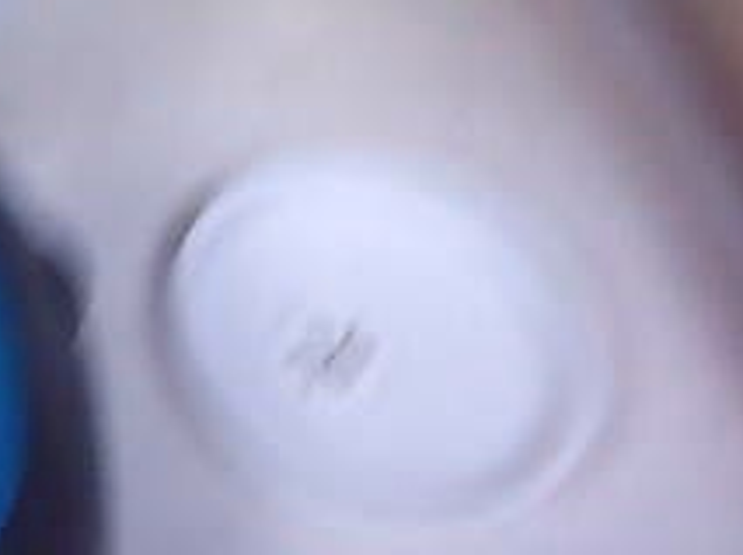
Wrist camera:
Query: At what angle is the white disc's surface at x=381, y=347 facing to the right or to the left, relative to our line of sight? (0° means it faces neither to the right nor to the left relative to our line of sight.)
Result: 13° to the right
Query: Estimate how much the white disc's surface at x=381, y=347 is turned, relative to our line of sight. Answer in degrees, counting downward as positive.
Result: -27
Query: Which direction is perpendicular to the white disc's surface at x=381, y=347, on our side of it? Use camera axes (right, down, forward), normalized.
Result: [0.20, -0.48, -0.86]
